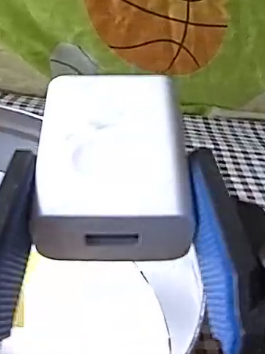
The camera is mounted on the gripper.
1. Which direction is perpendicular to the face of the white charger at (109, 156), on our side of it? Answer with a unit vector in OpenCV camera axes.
x=-0.03, y=-0.58, z=-0.82
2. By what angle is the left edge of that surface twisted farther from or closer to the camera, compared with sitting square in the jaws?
4° farther from the camera
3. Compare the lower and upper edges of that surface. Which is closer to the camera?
The lower edge
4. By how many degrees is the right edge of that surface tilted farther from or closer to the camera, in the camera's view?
5° closer to the camera
